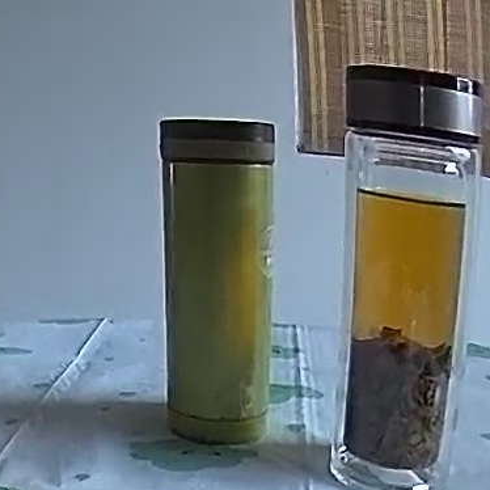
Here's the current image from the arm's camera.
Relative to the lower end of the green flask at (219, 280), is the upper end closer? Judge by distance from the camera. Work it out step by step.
Ends: upper (219, 118); lower (216, 445)
Axis, lower to upper (right, down, forward): x=0.04, y=-0.99, z=-0.11
Result: yes
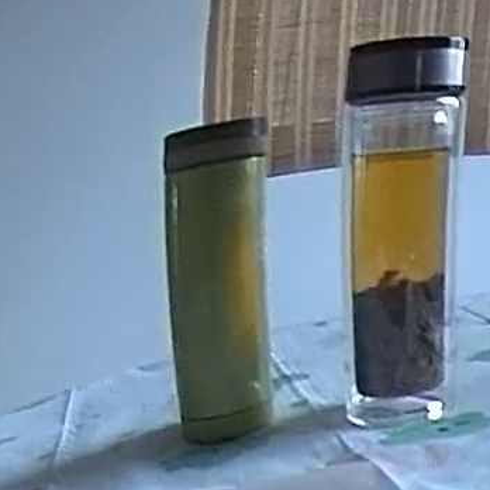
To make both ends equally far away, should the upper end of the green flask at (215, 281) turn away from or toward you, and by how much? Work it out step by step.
Ends: upper (216, 122); lower (228, 441)
Axis, lower to upper (right, down, forward): x=-0.10, y=-0.99, z=-0.05
Result: turn it 5° away from me
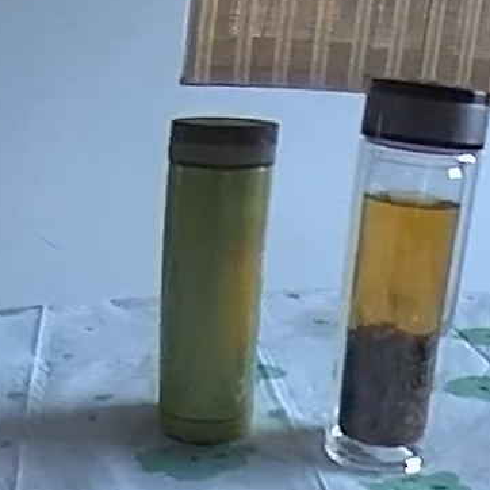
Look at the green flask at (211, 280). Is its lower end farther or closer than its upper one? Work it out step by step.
Ends: lower (200, 444); upper (230, 117)
Axis, upper to lower (right, down, forward): x=-0.09, y=0.97, z=0.21
Result: farther
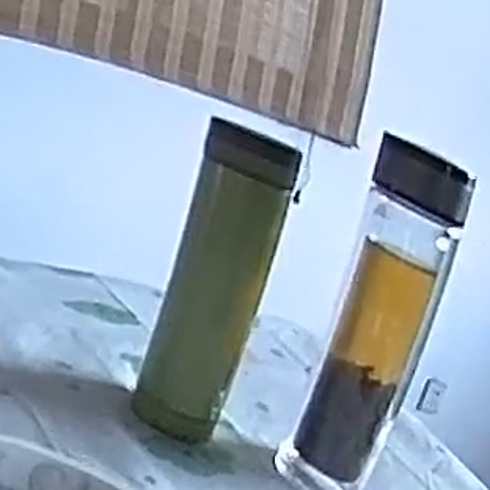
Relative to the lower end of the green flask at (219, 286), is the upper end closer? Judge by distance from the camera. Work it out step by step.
Ends: upper (260, 133); lower (167, 437)
Axis, lower to upper (right, down, forward): x=0.33, y=-0.93, z=-0.13
Result: yes
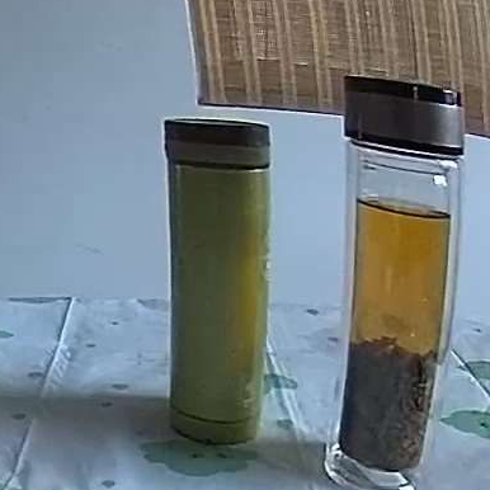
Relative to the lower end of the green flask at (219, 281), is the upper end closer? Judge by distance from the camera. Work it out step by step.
Ends: upper (216, 119); lower (210, 444)
Axis, lower to upper (right, down, forward): x=0.05, y=-0.98, z=-0.18
Result: yes
